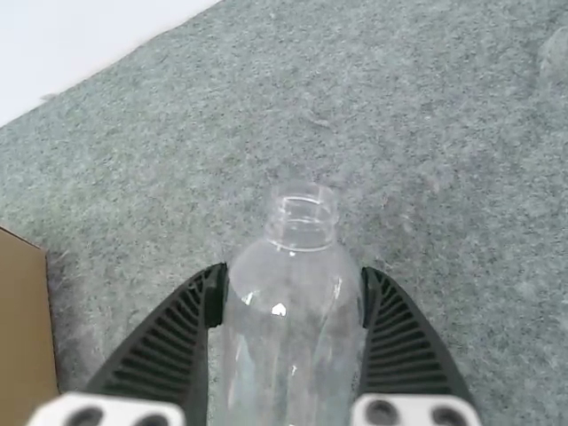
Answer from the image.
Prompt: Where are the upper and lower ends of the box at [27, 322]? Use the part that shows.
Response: [27, 227] and [30, 423]

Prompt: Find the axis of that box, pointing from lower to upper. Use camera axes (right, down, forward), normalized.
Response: (-0.38, -0.70, 0.60)

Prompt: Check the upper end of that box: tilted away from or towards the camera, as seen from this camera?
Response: away from the camera

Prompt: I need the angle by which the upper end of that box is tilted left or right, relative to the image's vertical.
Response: left by 1°

